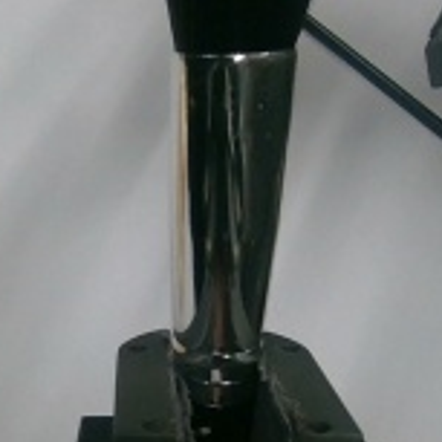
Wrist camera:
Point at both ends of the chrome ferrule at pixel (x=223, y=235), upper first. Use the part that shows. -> (x=236, y=48) and (x=211, y=406)
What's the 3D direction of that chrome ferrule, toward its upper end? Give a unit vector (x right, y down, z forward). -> x=0.06, y=-0.96, z=-0.29
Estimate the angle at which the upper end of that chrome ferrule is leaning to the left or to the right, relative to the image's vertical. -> 4° right.
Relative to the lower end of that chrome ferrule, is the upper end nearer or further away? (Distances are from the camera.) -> Nearer.
